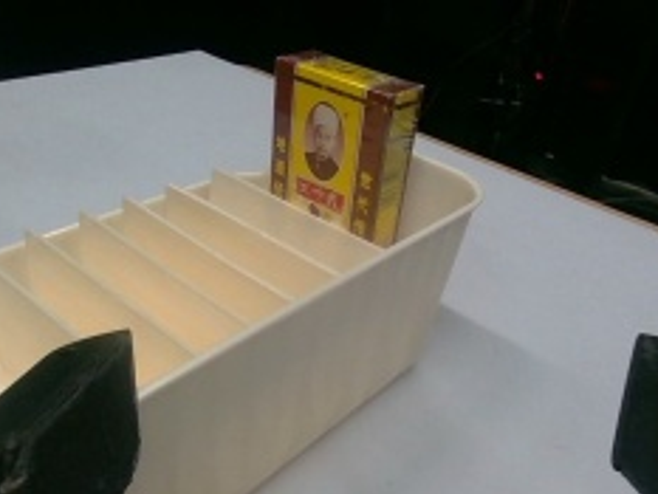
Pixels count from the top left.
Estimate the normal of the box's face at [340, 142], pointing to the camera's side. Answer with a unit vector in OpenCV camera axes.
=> [-0.60, 0.30, -0.74]
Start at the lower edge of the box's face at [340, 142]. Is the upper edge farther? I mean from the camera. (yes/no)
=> no
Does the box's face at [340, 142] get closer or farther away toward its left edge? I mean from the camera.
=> farther away
